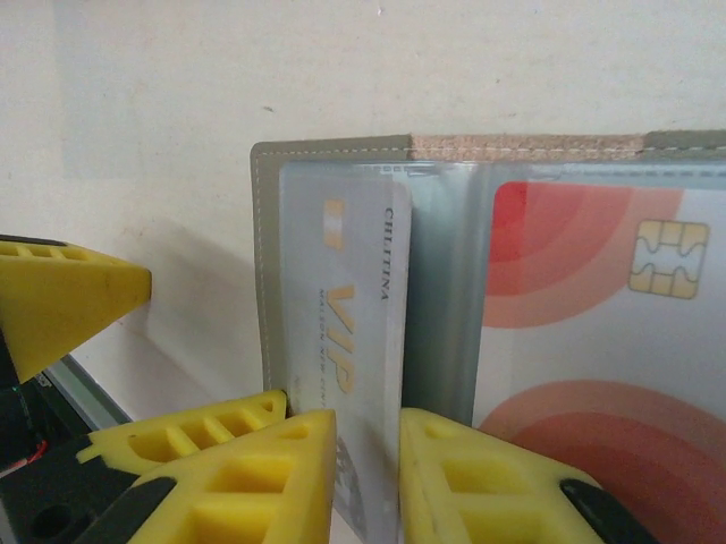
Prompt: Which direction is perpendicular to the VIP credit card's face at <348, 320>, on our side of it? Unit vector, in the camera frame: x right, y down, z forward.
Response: (-0.77, 0.12, -0.63)

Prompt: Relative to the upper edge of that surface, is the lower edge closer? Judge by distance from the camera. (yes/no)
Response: No

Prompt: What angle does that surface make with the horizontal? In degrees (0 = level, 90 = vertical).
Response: 11°

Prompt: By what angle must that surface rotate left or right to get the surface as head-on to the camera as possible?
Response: Turn it right by 53°

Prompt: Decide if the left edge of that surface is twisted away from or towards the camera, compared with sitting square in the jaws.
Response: Away

